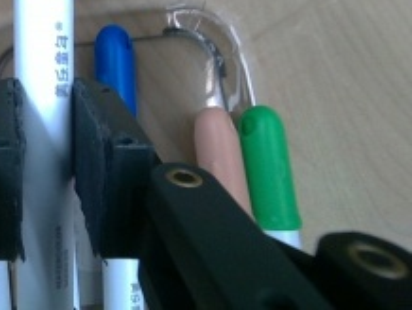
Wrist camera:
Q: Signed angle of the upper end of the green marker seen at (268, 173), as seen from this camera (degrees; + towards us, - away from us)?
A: -1
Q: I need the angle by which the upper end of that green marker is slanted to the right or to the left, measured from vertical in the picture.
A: To the left by 10°.
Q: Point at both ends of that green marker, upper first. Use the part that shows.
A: (256, 106) and (281, 246)
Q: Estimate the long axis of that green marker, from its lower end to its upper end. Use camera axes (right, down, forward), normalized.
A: x=-0.10, y=-0.99, z=0.06
